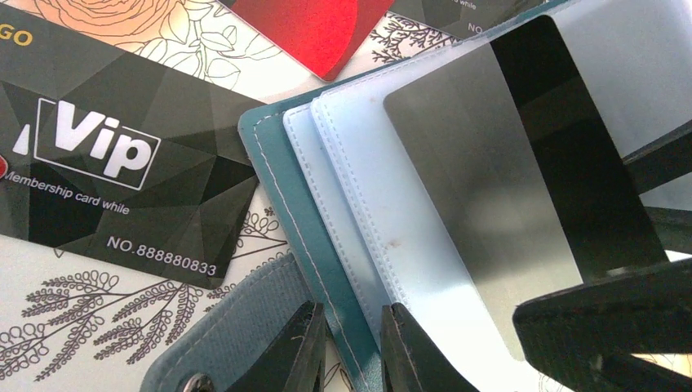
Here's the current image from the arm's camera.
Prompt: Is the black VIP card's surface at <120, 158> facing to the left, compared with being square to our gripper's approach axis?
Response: no

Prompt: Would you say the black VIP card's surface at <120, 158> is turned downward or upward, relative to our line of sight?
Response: up

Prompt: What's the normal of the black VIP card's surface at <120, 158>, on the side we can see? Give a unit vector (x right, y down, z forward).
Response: (0.25, -0.12, -0.96)

